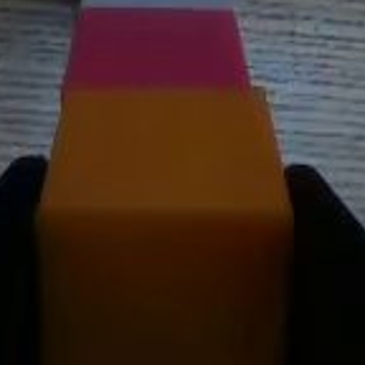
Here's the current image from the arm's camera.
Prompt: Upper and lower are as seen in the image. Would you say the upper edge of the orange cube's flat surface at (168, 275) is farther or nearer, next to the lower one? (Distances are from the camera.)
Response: nearer

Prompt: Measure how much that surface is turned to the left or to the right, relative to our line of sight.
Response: 0°

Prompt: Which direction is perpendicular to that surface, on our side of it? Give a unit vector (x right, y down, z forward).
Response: [0.01, 0.46, -0.89]

